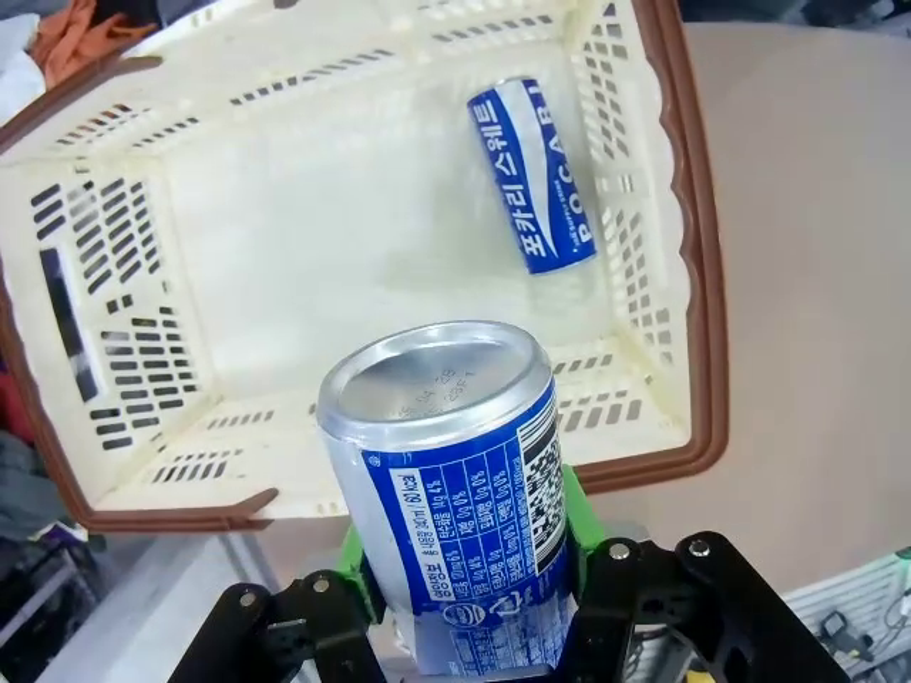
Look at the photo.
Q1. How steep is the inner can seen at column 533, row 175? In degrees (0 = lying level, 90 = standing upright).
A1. 0 deg

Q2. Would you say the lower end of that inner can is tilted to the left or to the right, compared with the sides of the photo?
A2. Right

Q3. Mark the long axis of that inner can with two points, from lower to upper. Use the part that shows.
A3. column 565, row 268 and column 499, row 83

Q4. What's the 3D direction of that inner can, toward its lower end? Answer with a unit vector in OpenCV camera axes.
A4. (0.34, 0.91, 0.24)

